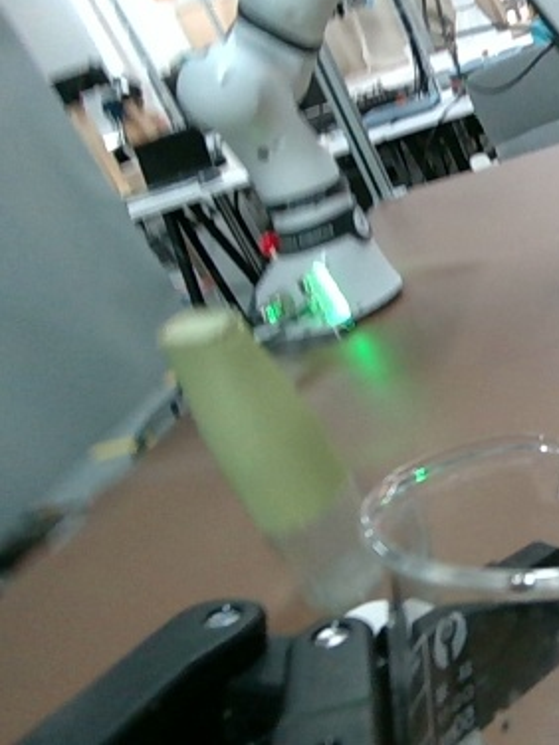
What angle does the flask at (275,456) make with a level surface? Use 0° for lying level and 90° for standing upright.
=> 87 deg
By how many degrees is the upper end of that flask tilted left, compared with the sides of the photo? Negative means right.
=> 29
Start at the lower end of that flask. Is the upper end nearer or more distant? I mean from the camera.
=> nearer
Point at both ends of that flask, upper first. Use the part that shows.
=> (192,307) and (358,603)
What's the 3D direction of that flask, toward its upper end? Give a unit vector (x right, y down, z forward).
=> [-0.43, -0.85, -0.30]
